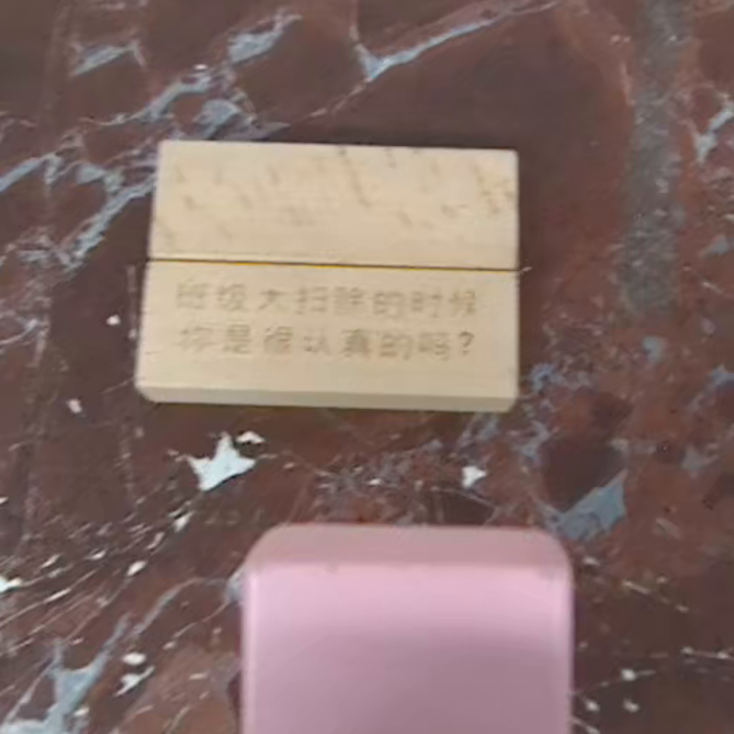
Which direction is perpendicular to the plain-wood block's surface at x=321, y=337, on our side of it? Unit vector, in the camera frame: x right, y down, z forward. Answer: x=-0.03, y=-0.22, z=-0.98
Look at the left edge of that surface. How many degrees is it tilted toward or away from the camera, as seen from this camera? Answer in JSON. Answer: {"direction": "away", "degrees": 4}
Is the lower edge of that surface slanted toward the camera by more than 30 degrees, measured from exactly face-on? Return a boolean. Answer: false
